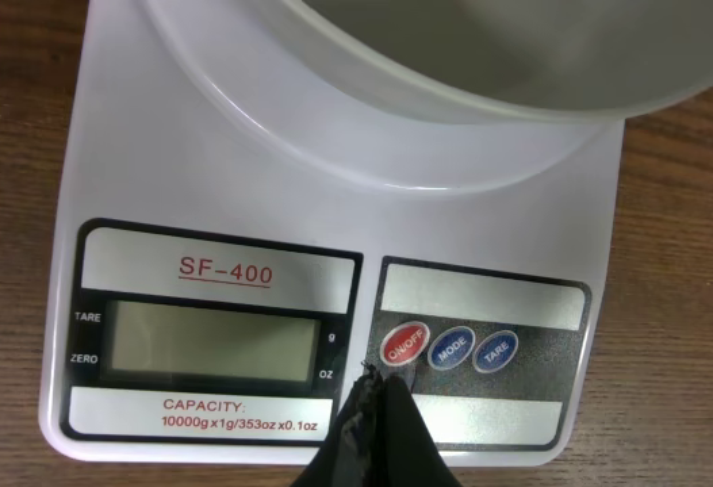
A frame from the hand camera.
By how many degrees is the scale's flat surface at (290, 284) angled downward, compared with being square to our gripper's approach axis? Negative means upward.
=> -20
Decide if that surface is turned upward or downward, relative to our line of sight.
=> Down
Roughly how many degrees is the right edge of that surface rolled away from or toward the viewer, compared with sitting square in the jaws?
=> Away by 14 deg
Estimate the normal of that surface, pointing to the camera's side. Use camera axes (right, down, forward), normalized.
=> [0.16, 0.10, -0.98]
